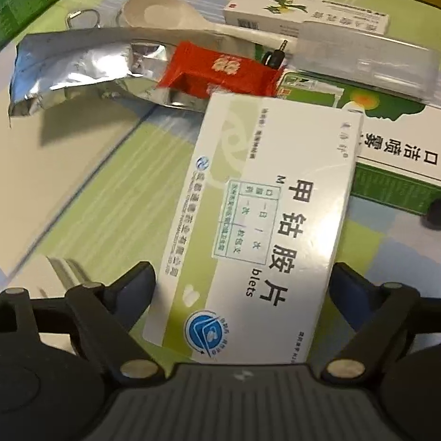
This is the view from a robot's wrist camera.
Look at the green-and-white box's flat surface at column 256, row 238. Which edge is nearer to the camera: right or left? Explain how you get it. Normal (right, down, forward): [-0.30, -0.16, -0.94]
Result: Right
